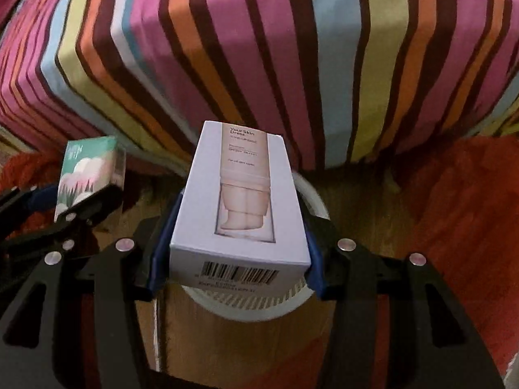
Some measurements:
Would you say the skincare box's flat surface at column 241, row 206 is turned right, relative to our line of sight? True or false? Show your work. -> Normal (right, down, forward): (0.24, -0.68, -0.69)
Result: true
